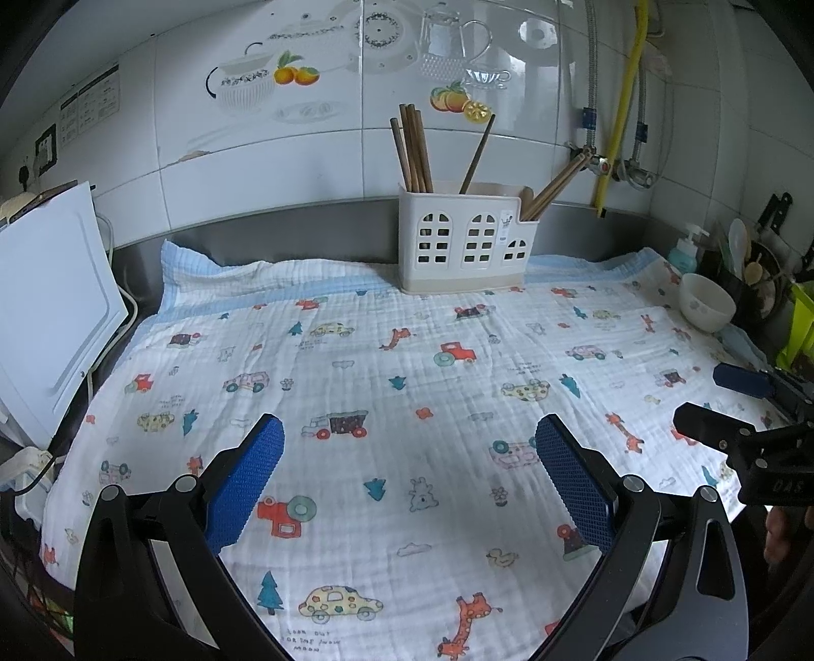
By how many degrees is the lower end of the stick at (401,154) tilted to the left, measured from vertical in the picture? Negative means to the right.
-13

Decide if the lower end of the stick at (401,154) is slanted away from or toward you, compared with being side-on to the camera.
Away from me.

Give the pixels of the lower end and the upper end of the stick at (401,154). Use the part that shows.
(410,190) and (393,117)

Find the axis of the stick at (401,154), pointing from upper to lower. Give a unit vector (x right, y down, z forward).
[0.18, 0.43, 0.88]

